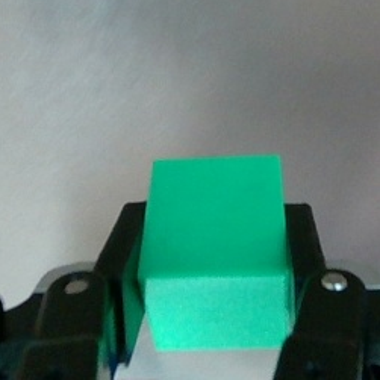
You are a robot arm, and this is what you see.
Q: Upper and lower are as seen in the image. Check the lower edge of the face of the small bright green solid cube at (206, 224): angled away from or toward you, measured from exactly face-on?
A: Toward me.
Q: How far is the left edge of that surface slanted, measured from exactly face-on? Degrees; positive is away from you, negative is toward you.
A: 4
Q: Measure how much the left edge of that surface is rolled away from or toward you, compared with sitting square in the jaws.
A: 0°.
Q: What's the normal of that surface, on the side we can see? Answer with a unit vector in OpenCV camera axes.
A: x=-0.07, y=-0.67, z=-0.74
